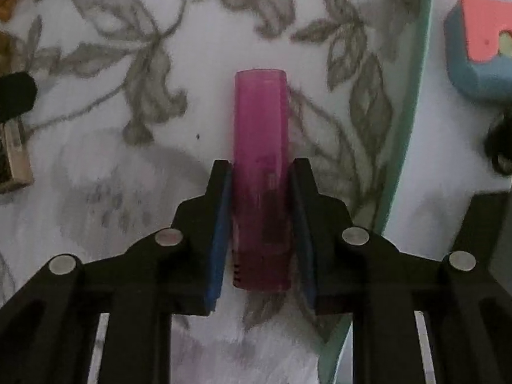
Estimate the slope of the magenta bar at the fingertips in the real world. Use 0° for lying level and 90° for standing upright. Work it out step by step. Ends: upper (260, 69); lower (259, 291)
Axis, lower to upper (right, down, forward): [0.00, -1.00, -0.02]
Up: [-0.09, 0.03, -1.00]
Result: 0 degrees.
